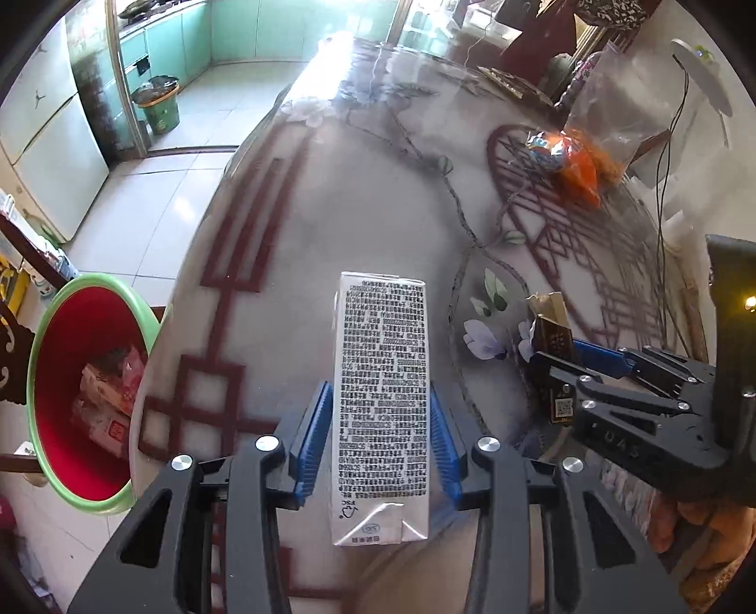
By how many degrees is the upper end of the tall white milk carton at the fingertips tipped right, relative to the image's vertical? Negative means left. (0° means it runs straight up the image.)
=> 0
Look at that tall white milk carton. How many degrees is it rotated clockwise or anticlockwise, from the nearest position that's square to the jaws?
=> 0 deg
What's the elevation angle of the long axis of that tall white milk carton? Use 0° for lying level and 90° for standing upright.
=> 1 deg
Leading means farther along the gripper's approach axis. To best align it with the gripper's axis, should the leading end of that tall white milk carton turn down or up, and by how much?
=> turn it down by 55 deg
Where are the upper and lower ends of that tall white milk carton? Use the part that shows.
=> (380, 271) and (380, 547)
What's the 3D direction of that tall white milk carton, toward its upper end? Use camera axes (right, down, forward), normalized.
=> x=0.00, y=-0.93, z=0.37
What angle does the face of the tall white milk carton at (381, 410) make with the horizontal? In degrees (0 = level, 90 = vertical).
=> 6 deg
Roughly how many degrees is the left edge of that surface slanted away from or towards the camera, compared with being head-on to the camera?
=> towards by 7 deg
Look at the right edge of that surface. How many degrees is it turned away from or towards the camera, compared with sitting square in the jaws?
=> away by 6 deg
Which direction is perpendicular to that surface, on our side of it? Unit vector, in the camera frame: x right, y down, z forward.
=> x=0.11, y=-0.37, z=-0.92
